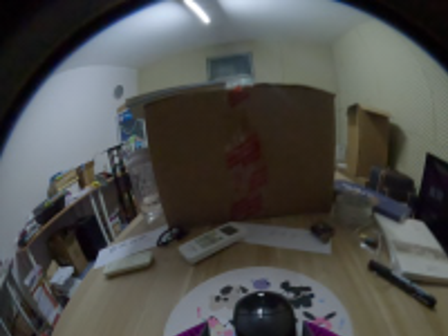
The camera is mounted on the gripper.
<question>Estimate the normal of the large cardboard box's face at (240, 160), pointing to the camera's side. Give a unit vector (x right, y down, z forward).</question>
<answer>(-0.02, 0.17, -0.98)</answer>
